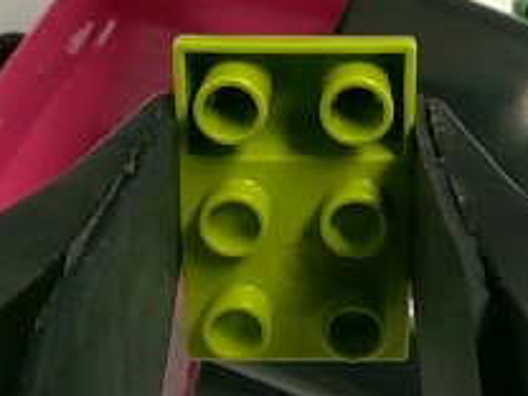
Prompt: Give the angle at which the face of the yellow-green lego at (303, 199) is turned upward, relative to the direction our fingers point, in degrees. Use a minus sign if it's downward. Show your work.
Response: Normal (right, down, forward): x=-0.08, y=0.30, z=-0.95
Fingers: x=0.05, y=-0.88, z=0.47
Result: 44

